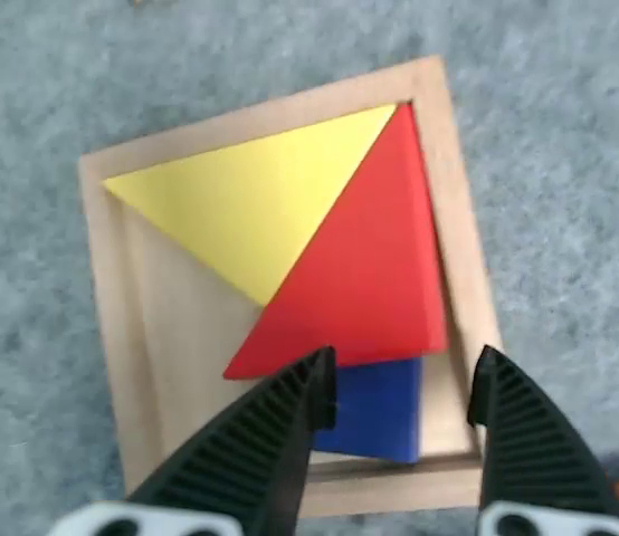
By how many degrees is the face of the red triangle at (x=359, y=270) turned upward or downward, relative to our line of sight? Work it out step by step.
Normal (right, down, forward): (-0.41, -0.08, -0.91)
Result: up by 4°
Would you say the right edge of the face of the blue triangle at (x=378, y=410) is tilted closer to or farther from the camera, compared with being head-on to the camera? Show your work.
Normal (right, down, forward): (-0.41, -0.09, -0.91)
Result: closer
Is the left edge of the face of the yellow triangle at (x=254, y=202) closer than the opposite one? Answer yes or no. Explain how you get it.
Normal (right, down, forward): (-0.35, -0.04, -0.94)
Result: no
